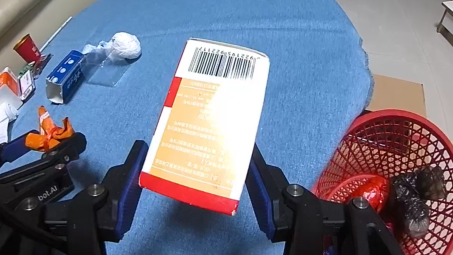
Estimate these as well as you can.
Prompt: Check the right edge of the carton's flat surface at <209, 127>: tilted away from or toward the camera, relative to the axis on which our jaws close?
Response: Toward.

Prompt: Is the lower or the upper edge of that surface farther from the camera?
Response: Upper.

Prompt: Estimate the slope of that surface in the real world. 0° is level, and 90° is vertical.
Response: 22 degrees.

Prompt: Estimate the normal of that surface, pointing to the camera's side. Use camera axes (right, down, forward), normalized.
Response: (-0.03, -0.24, -0.97)

